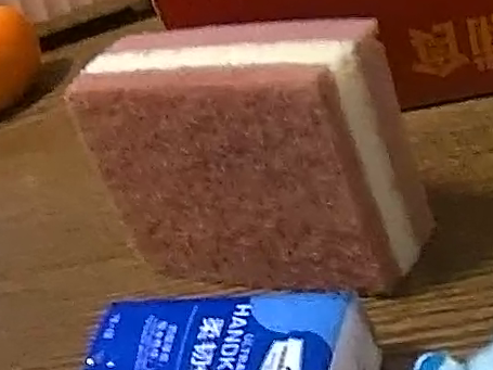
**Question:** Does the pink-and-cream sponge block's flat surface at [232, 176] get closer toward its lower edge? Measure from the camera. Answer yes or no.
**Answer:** No.

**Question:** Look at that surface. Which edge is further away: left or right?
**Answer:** Left.

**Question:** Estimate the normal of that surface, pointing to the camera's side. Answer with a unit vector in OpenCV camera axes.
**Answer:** (-0.52, 0.60, -0.61)

